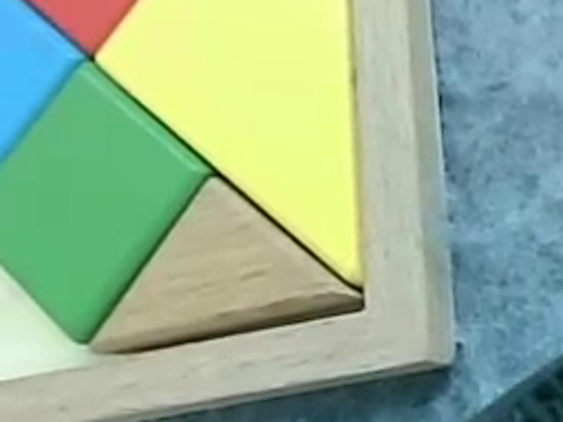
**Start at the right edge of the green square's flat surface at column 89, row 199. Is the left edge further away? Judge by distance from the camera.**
Yes.

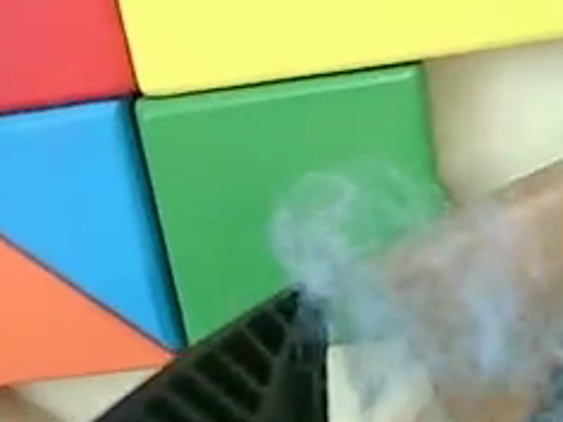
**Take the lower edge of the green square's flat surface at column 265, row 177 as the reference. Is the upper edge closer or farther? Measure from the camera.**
Closer.

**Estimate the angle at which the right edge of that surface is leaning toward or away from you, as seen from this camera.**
Toward me by 12 degrees.

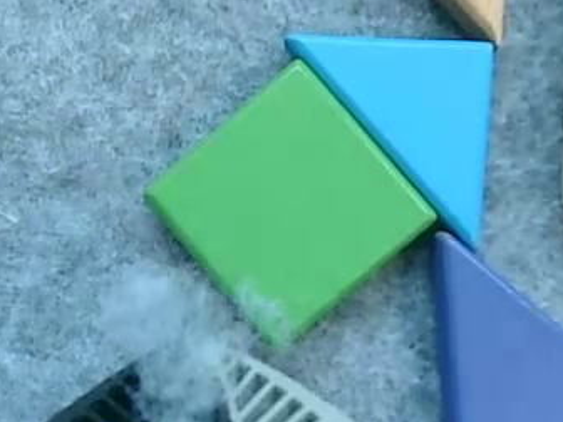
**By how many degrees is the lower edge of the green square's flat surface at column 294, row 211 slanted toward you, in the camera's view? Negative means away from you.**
7

